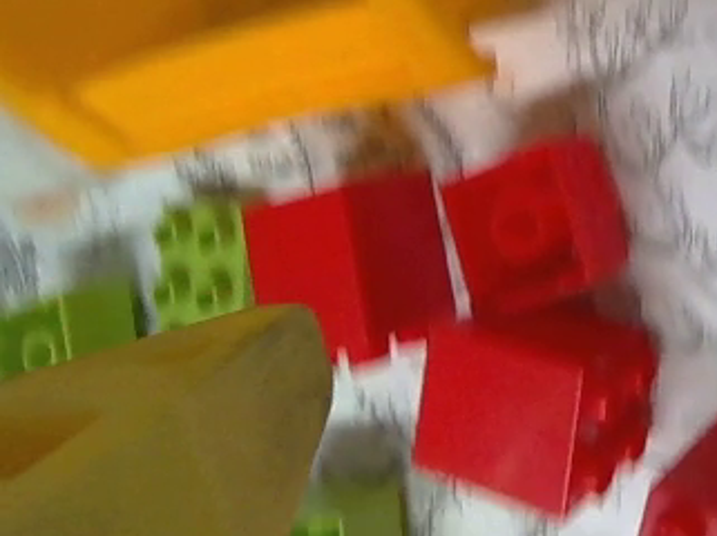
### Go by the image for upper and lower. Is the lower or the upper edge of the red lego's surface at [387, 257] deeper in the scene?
upper

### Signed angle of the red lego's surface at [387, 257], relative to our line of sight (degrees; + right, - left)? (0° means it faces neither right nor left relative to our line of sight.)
47

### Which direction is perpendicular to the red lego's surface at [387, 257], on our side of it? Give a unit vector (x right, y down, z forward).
(0.70, -0.13, -0.70)

